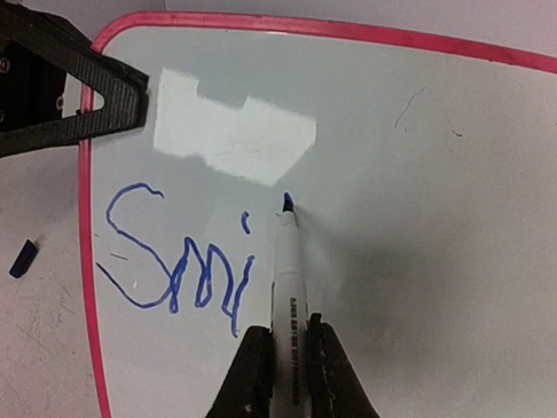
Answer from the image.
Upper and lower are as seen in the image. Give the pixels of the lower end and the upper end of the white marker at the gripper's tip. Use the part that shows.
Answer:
(292, 417) and (286, 194)
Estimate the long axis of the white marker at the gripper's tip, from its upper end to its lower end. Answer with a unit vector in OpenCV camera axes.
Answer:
[-0.01, 0.52, -0.85]
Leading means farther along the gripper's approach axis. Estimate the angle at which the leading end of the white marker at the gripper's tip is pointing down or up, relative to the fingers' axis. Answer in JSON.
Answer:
{"direction": "down", "degrees": 4}
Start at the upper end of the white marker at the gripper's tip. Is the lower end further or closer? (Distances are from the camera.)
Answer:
Closer.
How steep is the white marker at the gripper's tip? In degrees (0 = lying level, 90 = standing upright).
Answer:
19 deg.
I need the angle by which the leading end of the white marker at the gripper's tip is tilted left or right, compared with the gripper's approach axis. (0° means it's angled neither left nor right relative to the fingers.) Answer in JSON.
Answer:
{"direction": "left", "degrees": 1}
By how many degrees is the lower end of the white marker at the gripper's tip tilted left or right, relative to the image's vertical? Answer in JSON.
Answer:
{"direction": "right", "degrees": 1}
